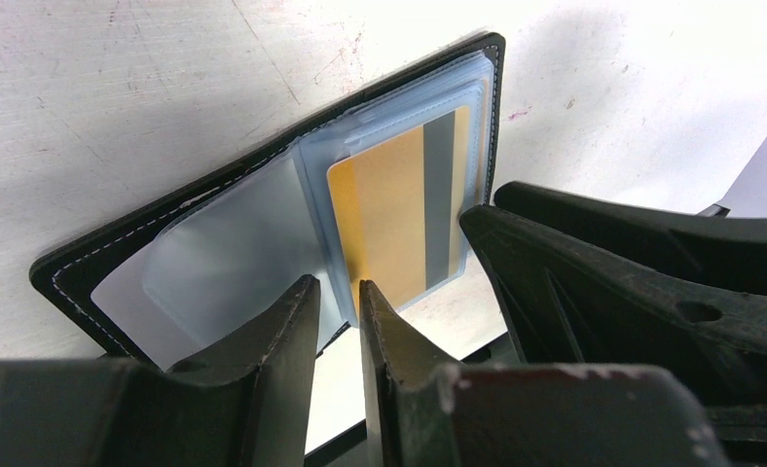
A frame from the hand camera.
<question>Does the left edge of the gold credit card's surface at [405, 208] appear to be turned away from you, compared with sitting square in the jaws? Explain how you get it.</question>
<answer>Normal (right, down, forward): x=0.57, y=0.55, z=-0.61
Line between the fingertips: x=1.00, y=0.01, z=0.06
Result: No.</answer>
